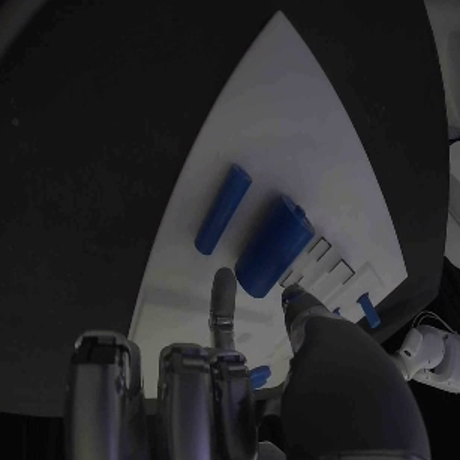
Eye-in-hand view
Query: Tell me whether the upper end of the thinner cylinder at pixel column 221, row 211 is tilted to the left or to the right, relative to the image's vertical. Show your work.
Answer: Ends: upper column 243, row 170; lower column 200, row 253
Result: right
